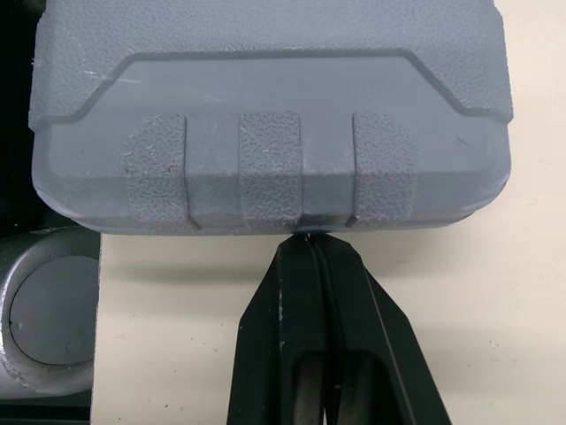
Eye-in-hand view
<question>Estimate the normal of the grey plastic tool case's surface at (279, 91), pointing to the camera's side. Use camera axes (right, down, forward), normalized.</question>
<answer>(0.00, -0.10, -1.00)</answer>
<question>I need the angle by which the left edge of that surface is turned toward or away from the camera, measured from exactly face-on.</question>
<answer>0 degrees</answer>
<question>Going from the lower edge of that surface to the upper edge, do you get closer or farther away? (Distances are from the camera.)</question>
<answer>farther away</answer>
